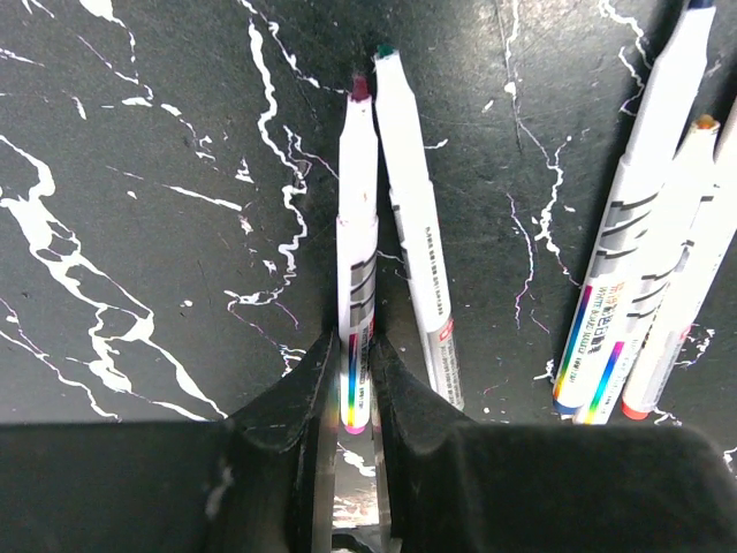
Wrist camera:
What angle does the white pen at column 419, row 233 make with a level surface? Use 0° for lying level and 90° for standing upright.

3 degrees

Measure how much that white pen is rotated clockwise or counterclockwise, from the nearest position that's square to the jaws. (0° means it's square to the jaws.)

13 degrees CCW

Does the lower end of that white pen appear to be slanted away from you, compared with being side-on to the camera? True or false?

true

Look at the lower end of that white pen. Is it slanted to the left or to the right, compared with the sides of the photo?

right

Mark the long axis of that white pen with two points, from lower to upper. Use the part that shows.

column 451, row 410 and column 384, row 46

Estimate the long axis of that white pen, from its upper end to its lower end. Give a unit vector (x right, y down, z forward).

[0.22, 0.74, 0.63]

